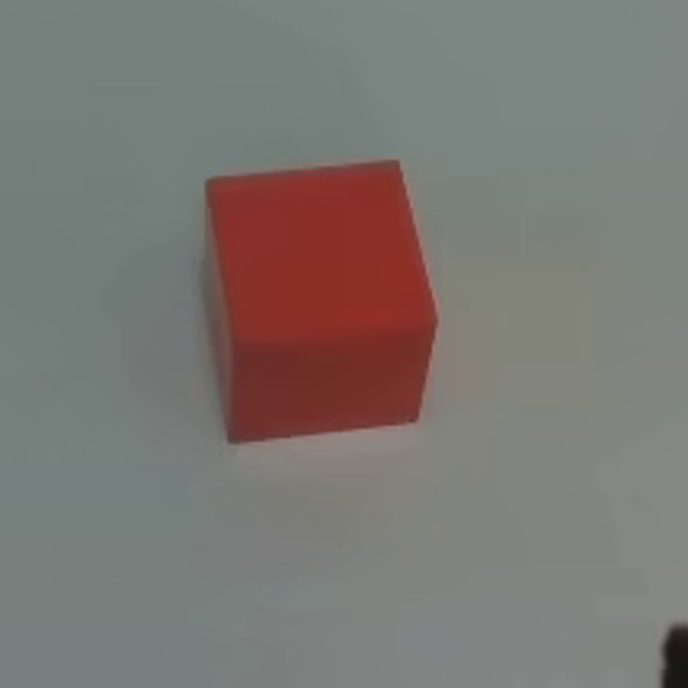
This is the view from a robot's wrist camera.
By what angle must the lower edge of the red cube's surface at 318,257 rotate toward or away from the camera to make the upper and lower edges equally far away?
turn it 34 degrees away from the camera

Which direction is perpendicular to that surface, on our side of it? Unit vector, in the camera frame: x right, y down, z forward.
x=0.02, y=-0.53, z=-0.85

